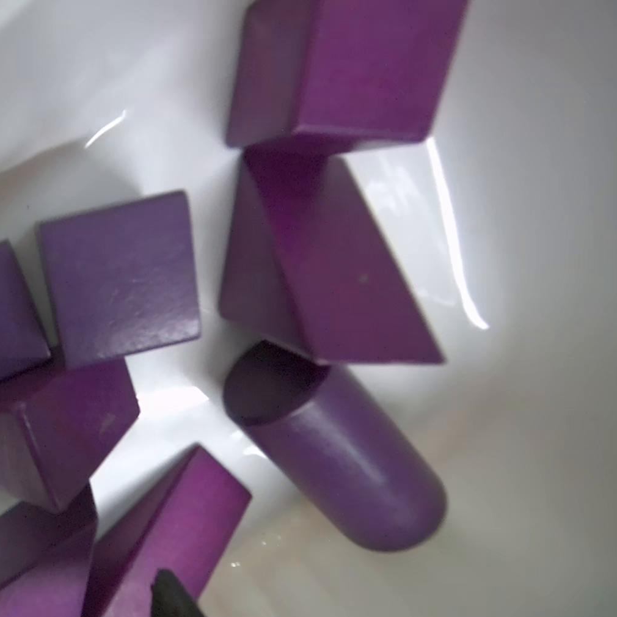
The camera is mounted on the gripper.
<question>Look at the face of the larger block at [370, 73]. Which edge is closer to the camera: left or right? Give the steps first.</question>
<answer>Normal (right, down, forward): (0.56, 0.24, -0.80)
Result: The left edge</answer>
